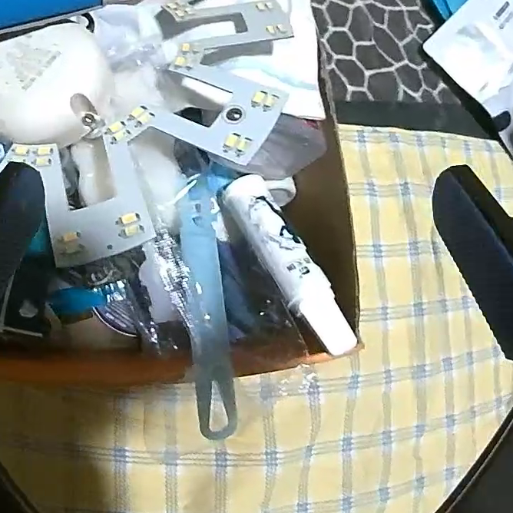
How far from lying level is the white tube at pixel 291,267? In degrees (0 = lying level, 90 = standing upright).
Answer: 19 deg
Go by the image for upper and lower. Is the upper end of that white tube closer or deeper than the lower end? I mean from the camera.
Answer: Deeper
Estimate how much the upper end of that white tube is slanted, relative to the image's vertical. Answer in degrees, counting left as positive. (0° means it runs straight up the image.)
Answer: 32
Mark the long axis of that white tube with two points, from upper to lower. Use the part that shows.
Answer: 238,178 and 346,352
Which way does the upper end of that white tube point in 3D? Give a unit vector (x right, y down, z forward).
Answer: x=-0.46, y=-0.83, z=0.33
